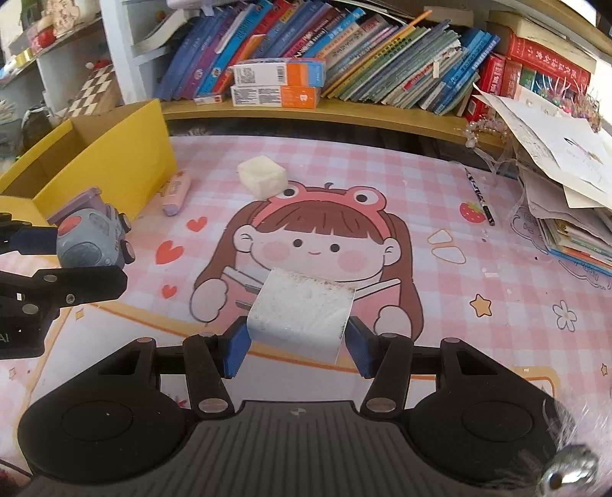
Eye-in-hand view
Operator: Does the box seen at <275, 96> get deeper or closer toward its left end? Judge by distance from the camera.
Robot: deeper
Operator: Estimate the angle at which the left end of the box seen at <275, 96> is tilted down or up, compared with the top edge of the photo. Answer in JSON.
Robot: {"direction": "up", "degrees": 1}
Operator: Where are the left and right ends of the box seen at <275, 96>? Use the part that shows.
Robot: <230, 97> and <320, 98>
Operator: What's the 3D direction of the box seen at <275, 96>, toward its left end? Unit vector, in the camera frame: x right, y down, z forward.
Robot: [-0.98, -0.16, 0.13]
